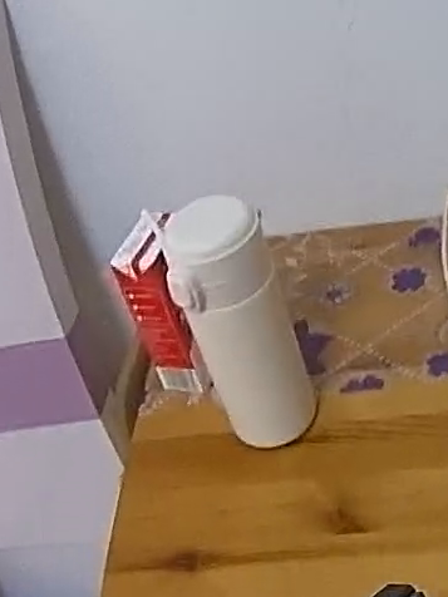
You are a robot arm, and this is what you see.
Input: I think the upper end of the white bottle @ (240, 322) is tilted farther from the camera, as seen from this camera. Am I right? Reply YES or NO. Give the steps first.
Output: Ends: upper (201, 198); lower (284, 444)
Axis, lower to upper (right, down, forward): x=-0.30, y=-0.85, z=-0.42
Result: NO
